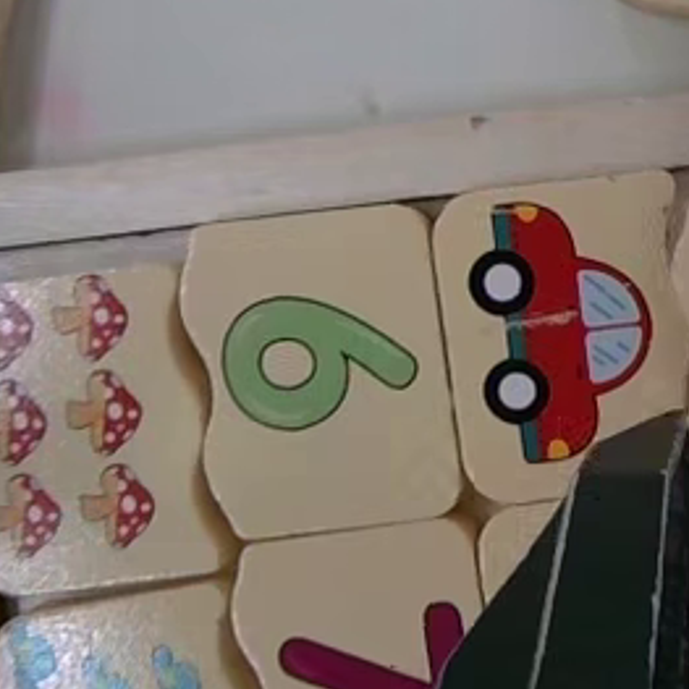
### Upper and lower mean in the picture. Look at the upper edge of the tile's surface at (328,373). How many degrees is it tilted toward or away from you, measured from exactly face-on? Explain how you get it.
Normal (right, down, forward): [-0.31, 0.06, -0.95]
Result: Toward by 6°.

